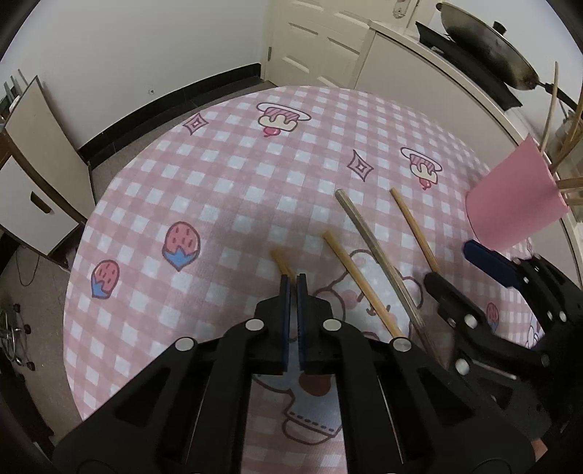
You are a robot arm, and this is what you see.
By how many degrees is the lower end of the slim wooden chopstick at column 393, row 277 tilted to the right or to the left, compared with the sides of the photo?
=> 30° right
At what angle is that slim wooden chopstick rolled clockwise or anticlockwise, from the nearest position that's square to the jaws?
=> 33° anticlockwise
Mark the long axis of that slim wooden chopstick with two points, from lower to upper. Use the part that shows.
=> column 438, row 367 and column 337, row 189
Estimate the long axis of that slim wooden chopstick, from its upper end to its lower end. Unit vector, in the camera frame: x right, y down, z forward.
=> [0.47, 0.84, -0.27]
